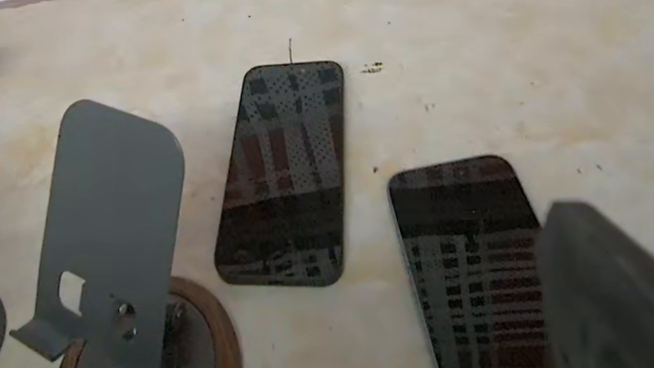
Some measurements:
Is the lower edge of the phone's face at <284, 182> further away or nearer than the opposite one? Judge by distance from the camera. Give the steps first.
Normal (right, down, forward): (-0.12, -0.60, -0.79)
Result: Nearer
